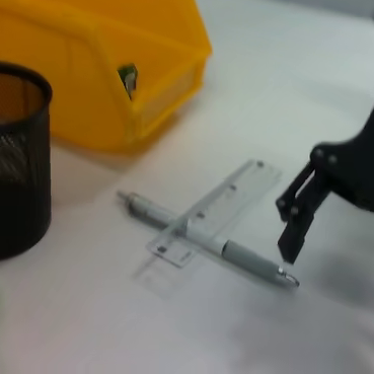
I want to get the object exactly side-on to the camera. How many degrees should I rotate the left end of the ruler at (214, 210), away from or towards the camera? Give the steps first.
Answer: Ends: left (154, 258); right (273, 163)
Axis, right to left (right, down, forward): [-0.60, 0.43, -0.68]
Result: Turn it away from the camera by 44°
